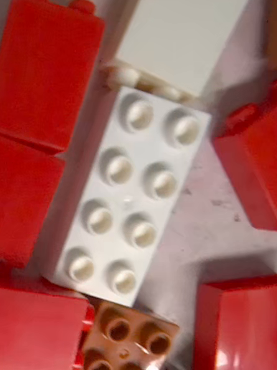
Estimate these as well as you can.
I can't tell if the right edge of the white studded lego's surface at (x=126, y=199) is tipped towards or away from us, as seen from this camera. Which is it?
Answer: Away from us.
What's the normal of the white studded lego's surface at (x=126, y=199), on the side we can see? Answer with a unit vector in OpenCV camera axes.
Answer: (0.40, 0.05, -0.92)
